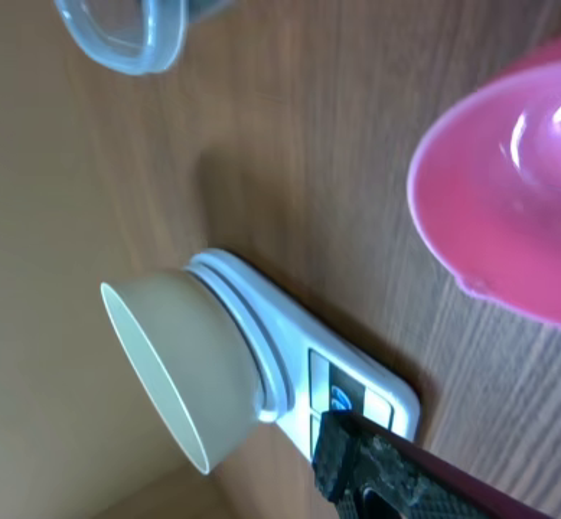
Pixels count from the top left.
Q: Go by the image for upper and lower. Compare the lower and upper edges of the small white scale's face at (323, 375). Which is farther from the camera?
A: lower
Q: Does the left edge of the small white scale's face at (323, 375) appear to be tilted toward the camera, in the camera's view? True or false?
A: false
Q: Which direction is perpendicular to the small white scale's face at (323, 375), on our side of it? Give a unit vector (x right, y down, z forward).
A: [-0.71, 0.49, -0.51]
